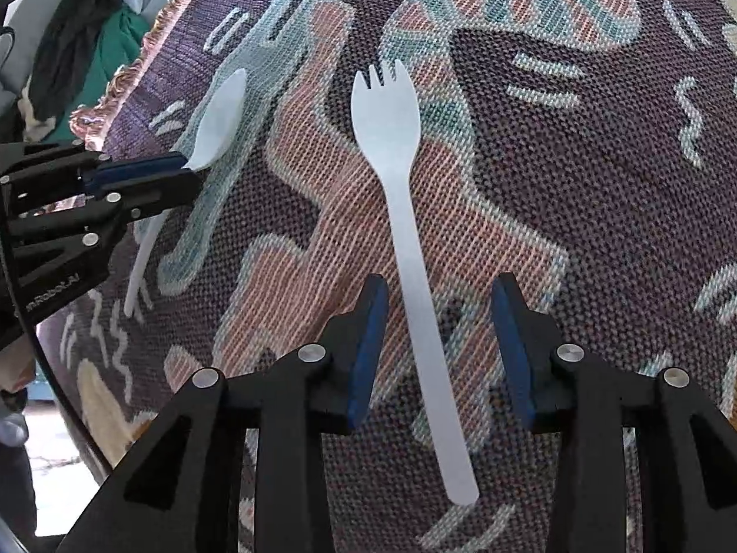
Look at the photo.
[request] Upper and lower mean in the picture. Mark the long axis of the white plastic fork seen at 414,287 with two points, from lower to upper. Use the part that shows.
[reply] 465,505 and 374,63
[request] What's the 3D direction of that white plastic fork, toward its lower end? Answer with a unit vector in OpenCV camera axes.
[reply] [0.17, 0.98, -0.10]
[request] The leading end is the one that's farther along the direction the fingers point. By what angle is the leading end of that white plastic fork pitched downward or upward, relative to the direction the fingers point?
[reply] Up by 58°
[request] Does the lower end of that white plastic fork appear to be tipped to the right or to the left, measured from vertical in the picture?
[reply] Right
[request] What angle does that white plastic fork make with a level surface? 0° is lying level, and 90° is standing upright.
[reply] 2°
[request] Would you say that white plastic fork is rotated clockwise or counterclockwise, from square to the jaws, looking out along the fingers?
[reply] CCW
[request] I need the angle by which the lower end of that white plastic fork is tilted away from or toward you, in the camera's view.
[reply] Toward by 4°
